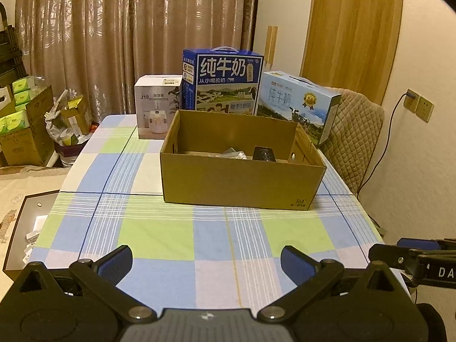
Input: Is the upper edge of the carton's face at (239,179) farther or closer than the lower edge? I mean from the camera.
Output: closer
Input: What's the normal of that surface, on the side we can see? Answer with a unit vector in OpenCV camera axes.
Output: (0.03, 0.62, -0.79)
